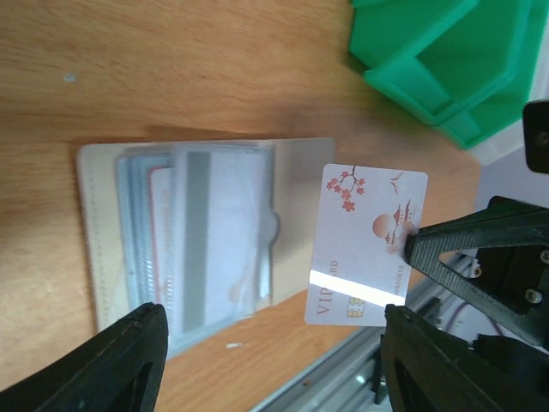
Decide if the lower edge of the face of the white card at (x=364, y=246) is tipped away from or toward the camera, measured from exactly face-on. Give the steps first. Normal (right, down, forward): x=0.13, y=0.22, z=-0.97
Result: away from the camera
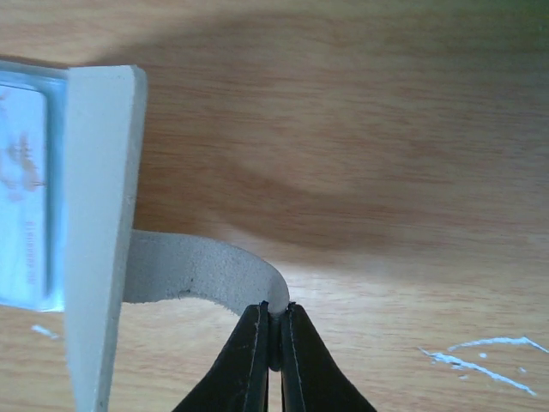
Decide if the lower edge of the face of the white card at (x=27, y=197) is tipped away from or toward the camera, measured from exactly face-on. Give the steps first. Normal (right, down, forward): x=-0.06, y=0.22, z=-0.97
Result: away from the camera
